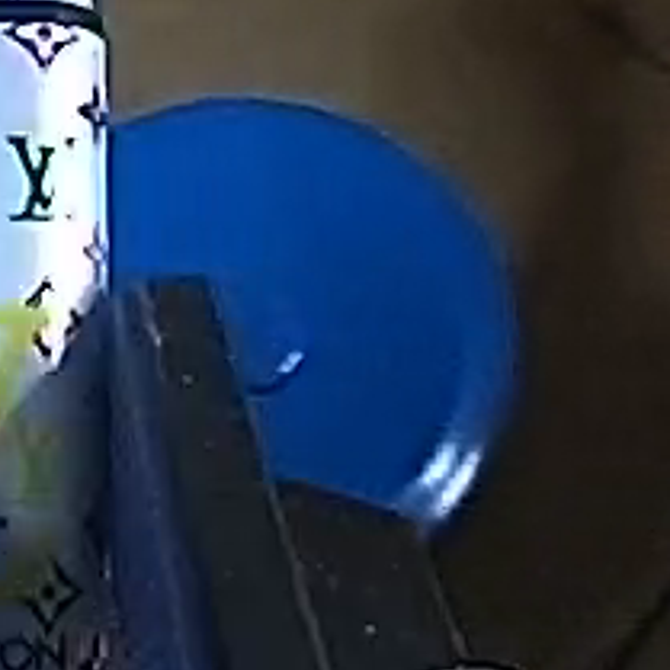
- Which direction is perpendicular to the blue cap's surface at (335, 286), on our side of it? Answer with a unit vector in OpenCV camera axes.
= x=0.12, y=-0.34, z=-0.93
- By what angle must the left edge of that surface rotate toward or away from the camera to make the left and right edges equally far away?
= turn it 7° away from the camera
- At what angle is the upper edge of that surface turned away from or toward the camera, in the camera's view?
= 21° away
